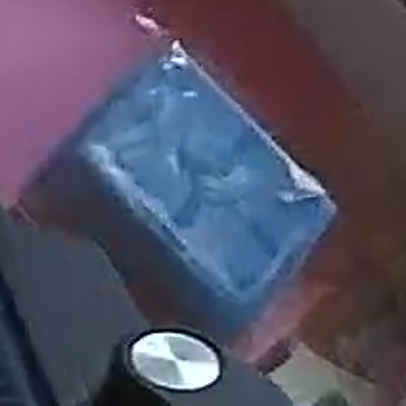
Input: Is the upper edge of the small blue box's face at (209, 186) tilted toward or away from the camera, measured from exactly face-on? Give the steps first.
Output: Normal (right, down, forward): [0.49, -0.27, -0.83]
Result: Away.
